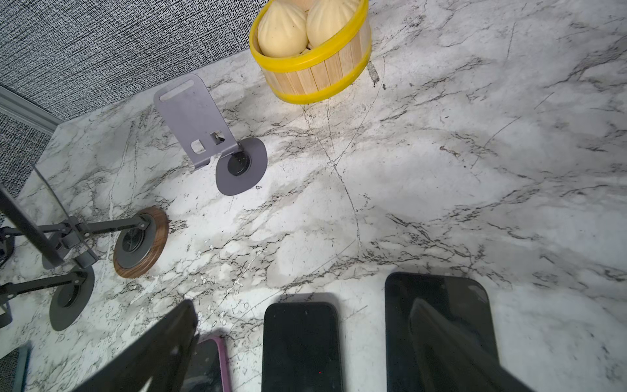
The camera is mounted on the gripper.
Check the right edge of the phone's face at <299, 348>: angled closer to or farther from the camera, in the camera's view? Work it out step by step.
Normal (right, down, forward): x=-0.31, y=-0.36, z=-0.88
Result: Closer to the camera.
